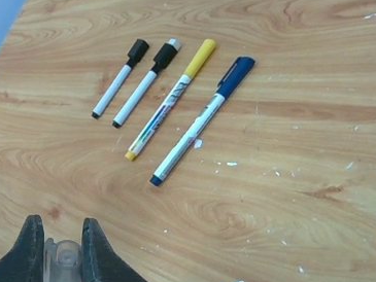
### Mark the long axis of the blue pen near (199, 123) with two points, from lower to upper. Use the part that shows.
(153, 184) and (249, 57)

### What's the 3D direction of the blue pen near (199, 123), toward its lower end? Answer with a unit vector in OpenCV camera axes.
x=-0.58, y=0.80, z=-0.15

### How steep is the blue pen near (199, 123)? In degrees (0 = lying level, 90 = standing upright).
0°

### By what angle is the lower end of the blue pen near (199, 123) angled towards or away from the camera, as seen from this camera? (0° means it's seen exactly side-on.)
towards by 12°

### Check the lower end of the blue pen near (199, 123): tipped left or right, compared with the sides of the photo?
left

